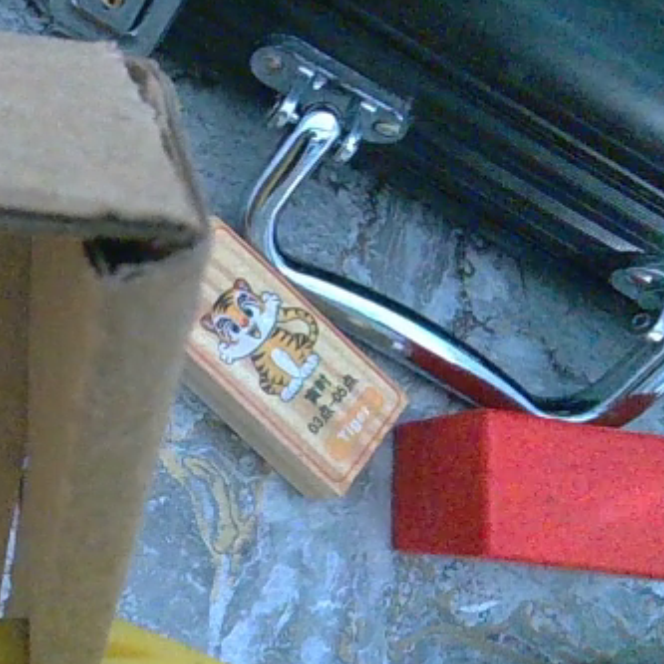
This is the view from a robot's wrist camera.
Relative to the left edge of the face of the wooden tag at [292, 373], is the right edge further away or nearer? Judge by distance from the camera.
further away
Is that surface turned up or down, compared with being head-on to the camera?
up
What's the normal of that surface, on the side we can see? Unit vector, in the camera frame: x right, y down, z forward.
(0.52, -0.22, -0.83)
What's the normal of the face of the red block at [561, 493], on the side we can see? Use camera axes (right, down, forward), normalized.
(0.51, -0.21, -0.83)
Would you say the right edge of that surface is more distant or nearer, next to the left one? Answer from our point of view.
more distant
